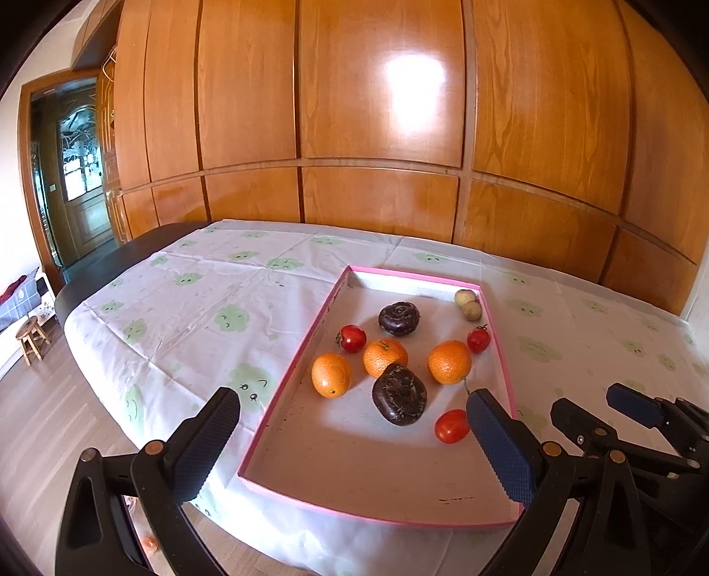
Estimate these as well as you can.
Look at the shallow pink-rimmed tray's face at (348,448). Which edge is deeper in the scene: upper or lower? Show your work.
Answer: Normal (right, down, forward): (0.03, -0.85, -0.52)
Result: upper
